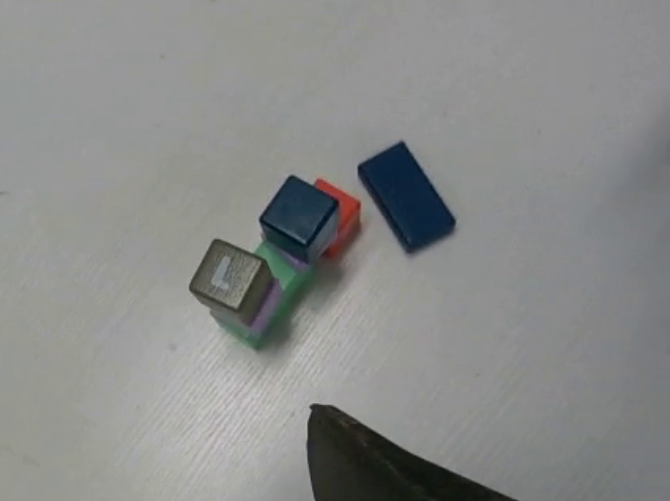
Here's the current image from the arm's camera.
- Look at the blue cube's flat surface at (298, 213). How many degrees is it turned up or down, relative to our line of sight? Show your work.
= Normal (right, down, forward): x=-0.01, y=-0.32, z=-0.95
Result: up by 22 degrees
